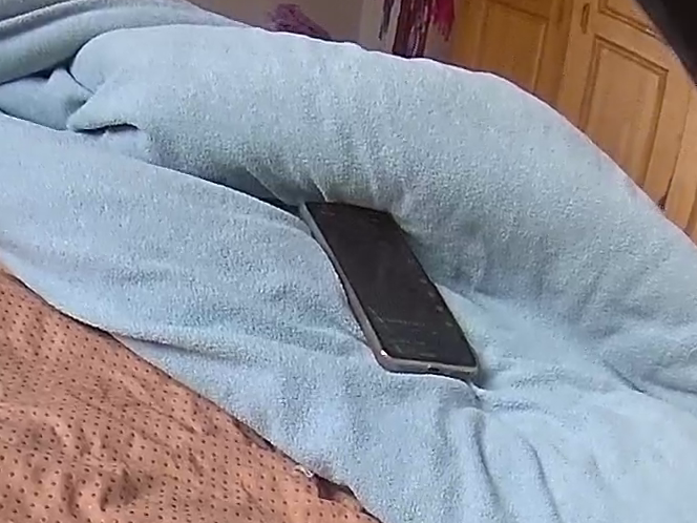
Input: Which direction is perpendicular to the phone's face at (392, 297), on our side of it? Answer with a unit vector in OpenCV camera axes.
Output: [0.33, -0.78, -0.52]
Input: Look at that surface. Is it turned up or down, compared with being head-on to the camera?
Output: up
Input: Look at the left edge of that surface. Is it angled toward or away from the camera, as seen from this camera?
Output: toward
